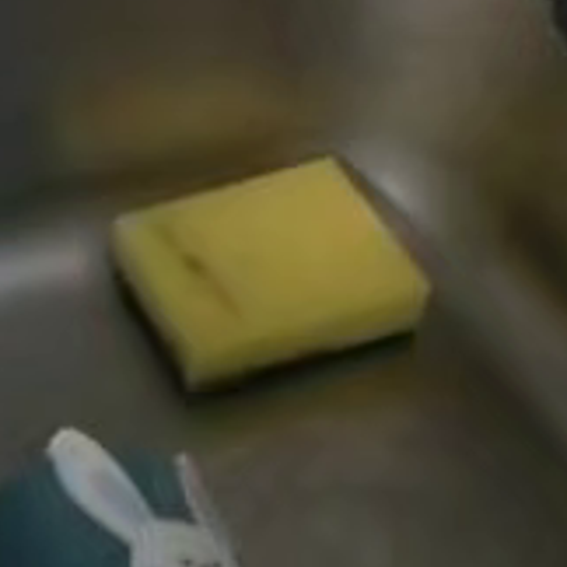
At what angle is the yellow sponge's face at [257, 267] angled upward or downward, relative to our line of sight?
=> Upward by 37°
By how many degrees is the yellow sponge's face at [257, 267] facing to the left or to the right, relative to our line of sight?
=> To the right by 10°
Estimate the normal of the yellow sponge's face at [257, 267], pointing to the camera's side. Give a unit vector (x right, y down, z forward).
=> (0.16, -0.59, -0.80)
